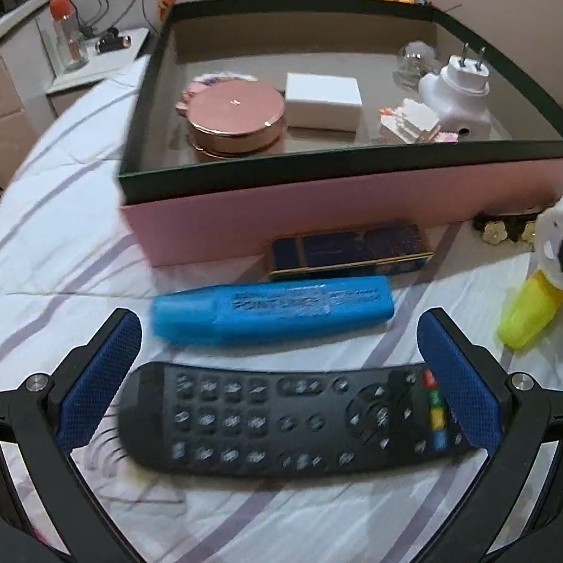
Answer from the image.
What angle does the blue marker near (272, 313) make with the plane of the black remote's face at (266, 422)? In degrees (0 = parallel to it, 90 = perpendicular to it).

0°

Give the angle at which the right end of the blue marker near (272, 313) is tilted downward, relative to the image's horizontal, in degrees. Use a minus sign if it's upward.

-5

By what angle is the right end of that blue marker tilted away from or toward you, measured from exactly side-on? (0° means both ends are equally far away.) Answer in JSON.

{"direction": "away", "degrees": 5}

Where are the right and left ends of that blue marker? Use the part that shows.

(393, 299) and (151, 318)

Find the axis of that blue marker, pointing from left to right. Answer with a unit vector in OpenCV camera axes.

(0.99, -0.08, 0.11)

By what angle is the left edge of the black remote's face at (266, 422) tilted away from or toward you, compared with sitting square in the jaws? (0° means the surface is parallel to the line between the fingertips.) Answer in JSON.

{"direction": "toward", "degrees": 2}

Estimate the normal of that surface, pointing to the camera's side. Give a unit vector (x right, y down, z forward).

(0.06, -0.50, -0.87)

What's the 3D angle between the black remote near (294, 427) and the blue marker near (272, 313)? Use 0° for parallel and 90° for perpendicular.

7°

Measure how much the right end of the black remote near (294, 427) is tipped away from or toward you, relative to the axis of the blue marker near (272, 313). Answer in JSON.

{"direction": "none", "degrees": 0}

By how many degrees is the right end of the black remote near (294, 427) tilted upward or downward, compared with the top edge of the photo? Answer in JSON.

{"direction": "up", "degrees": 1}

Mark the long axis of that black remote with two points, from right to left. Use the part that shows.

(469, 406) and (119, 409)

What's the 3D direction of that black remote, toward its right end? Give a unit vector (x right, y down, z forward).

(1.00, 0.03, 0.05)

